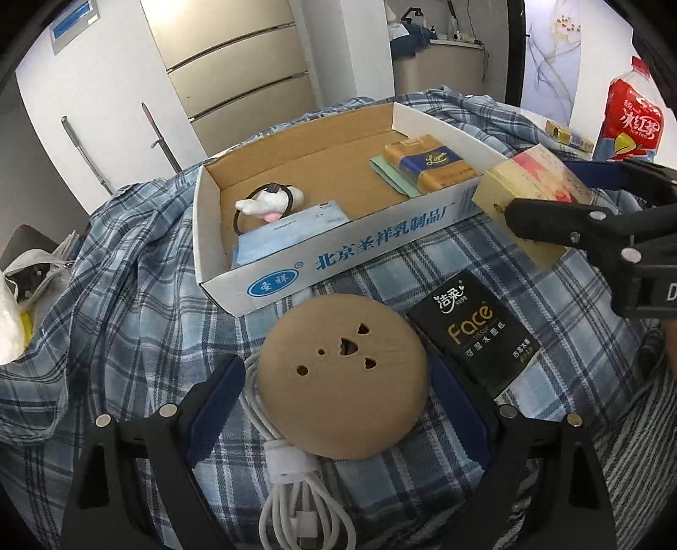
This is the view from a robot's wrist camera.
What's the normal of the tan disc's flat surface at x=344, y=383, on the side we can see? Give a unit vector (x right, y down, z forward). x=0.02, y=-0.63, z=-0.78
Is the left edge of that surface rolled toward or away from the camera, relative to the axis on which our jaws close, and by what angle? 0 degrees
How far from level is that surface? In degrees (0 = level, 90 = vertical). 10 degrees
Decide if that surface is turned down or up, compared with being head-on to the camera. Up
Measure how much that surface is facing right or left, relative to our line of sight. 2 degrees right
